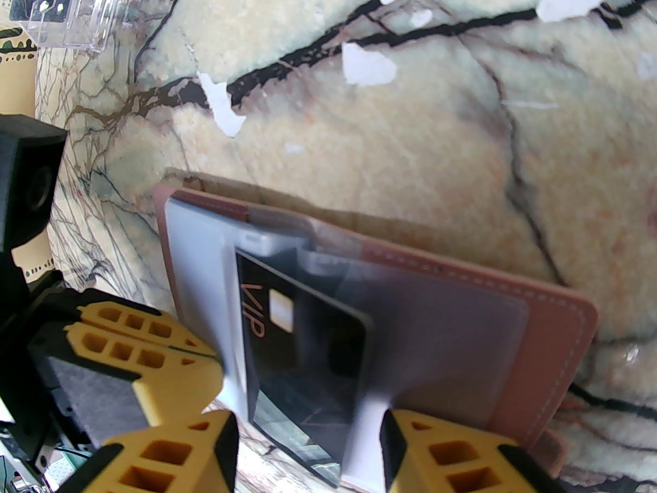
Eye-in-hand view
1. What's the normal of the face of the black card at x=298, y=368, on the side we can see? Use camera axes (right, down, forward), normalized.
(-0.58, 0.28, -0.76)
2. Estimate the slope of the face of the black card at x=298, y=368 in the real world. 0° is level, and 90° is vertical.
0 degrees
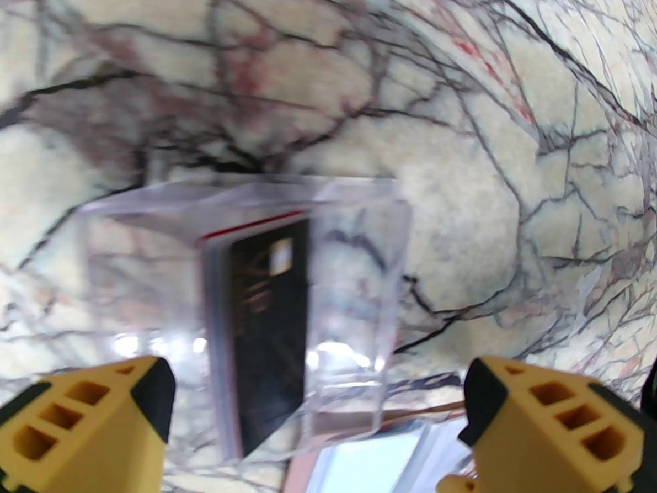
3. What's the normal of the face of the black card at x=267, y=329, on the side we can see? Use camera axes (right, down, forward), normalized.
(0.84, 0.19, -0.51)
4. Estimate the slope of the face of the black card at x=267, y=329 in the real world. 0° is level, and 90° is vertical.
43 degrees
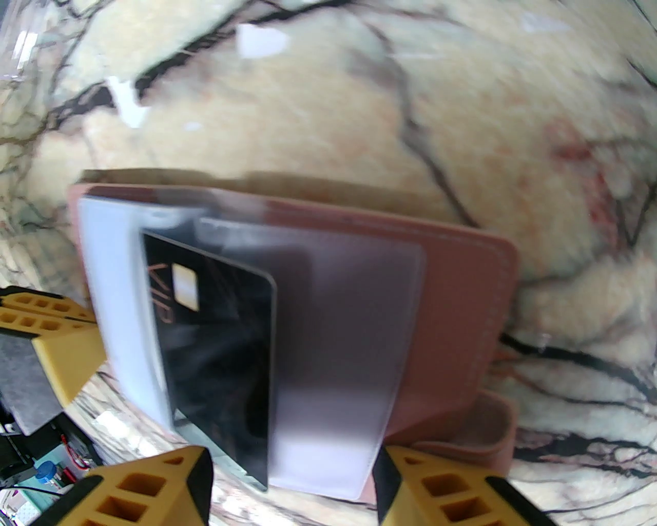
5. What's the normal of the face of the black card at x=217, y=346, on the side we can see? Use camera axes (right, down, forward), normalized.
(-0.41, 0.27, -0.87)
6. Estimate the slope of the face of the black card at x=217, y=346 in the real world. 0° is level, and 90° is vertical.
3 degrees
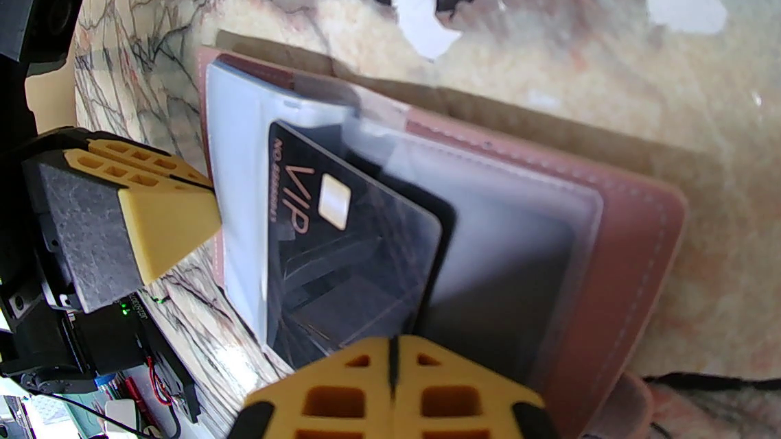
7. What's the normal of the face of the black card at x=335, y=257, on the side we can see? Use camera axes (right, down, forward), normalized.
(-0.66, 0.26, -0.70)
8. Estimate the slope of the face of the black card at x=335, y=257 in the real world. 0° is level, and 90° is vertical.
1 degree
